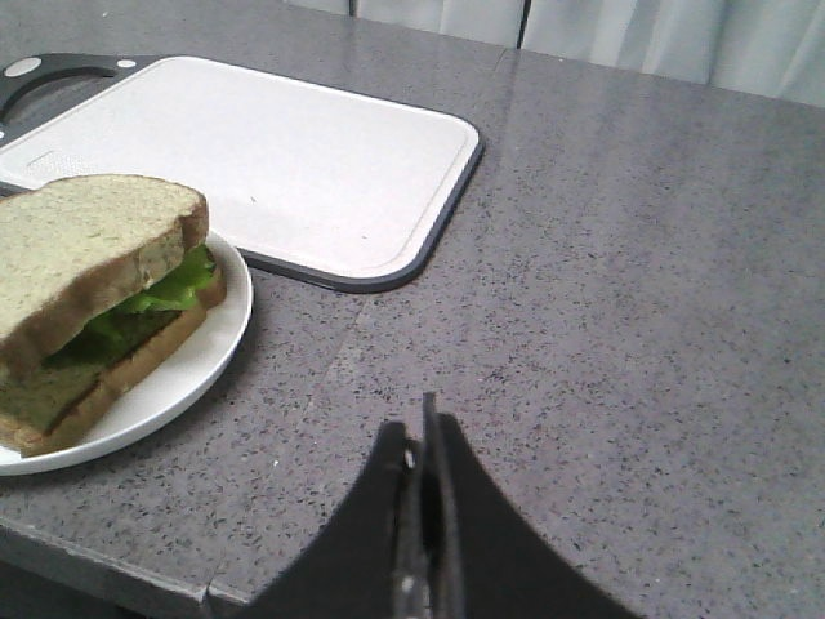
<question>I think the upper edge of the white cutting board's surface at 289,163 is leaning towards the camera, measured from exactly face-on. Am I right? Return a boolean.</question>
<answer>false</answer>
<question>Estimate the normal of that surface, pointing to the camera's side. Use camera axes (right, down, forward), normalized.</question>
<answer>(0.08, -0.74, -0.67)</answer>
